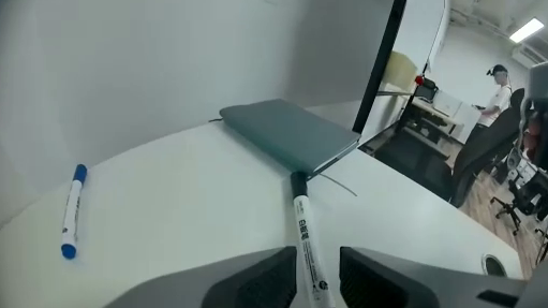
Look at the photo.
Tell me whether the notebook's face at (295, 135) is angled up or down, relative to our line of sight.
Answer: Up.
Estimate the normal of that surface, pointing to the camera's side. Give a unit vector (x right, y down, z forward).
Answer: (0.05, -0.81, -0.58)
